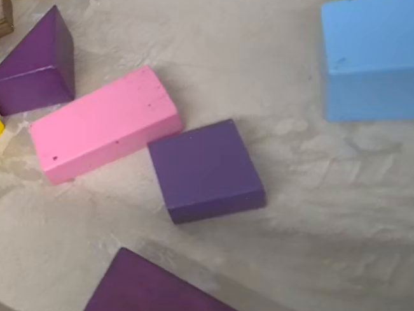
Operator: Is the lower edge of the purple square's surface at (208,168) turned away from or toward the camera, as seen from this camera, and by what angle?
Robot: toward the camera by 27 degrees
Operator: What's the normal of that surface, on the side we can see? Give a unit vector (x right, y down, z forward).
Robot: x=-0.11, y=-0.46, z=-0.88
